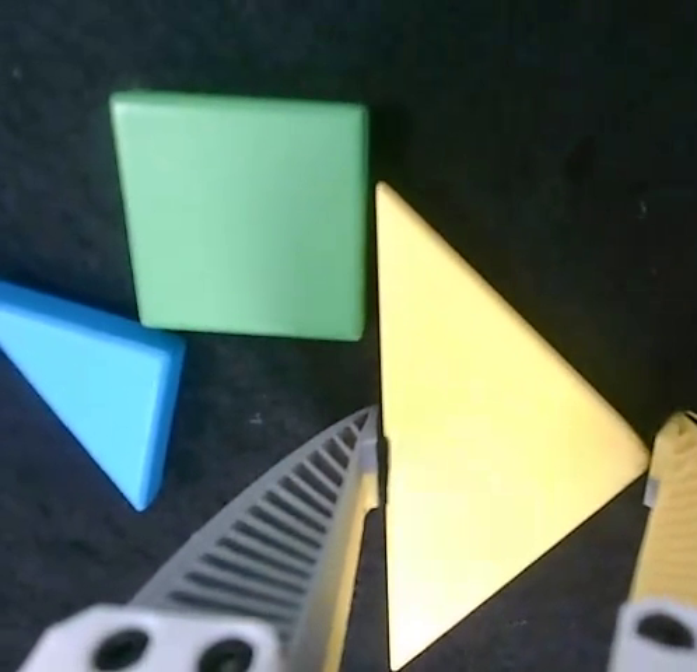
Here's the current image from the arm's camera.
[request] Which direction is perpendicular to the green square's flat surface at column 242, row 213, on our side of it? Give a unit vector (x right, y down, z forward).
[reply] x=-0.13, y=0.44, z=-0.89
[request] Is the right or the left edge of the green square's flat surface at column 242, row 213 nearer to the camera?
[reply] right
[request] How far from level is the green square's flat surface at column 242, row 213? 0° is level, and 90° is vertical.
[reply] 2 deg
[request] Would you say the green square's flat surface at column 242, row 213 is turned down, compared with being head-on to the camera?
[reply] yes
